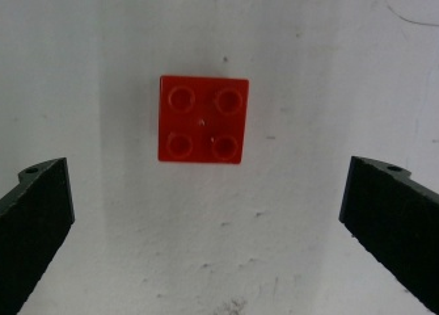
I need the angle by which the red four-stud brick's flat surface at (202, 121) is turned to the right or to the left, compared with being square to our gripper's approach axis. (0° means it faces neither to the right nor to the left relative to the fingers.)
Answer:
Right by 1°
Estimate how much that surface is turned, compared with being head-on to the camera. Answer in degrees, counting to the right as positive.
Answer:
7
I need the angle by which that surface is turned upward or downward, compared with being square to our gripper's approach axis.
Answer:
Up by 2°
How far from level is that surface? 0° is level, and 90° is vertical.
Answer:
1°
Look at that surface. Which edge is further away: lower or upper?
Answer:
Lower
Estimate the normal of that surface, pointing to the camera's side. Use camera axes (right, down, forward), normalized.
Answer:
[0.17, 0.27, -0.95]
